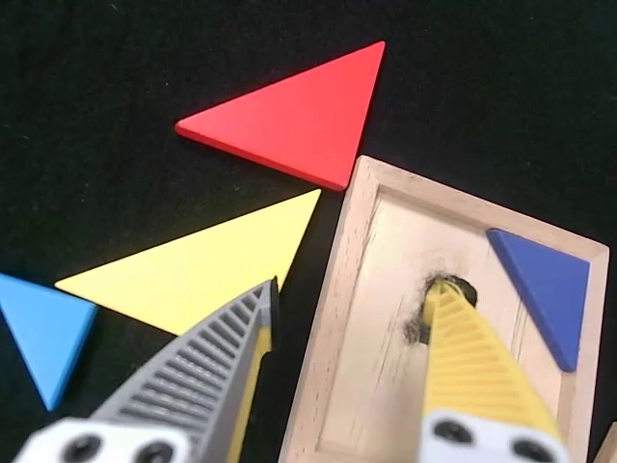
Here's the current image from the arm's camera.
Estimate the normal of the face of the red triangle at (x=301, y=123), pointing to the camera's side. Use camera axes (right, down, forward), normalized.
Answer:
[0.24, -0.14, -0.96]
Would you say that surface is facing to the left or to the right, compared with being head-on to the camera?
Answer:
to the right
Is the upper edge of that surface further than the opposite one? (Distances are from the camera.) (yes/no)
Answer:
yes
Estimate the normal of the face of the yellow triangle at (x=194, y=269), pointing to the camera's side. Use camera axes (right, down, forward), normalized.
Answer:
[0.25, -0.11, -0.96]
